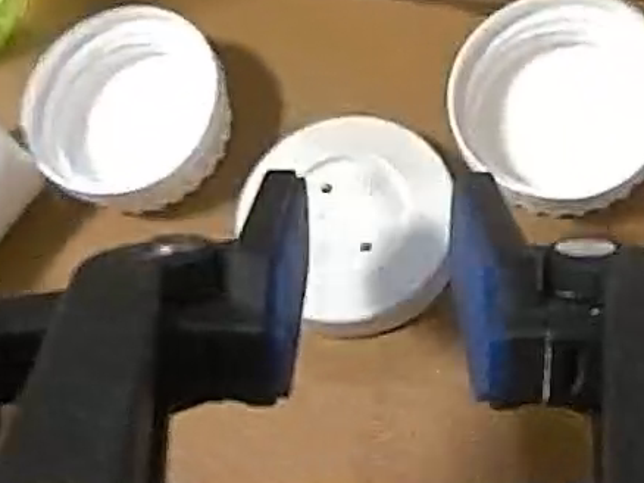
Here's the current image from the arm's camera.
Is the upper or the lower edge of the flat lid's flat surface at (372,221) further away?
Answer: The upper edge.
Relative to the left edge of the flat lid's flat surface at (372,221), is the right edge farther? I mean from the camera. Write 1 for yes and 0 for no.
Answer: 0
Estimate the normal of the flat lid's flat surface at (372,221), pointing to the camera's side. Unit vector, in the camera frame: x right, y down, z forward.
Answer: x=-0.24, y=-0.31, z=-0.92
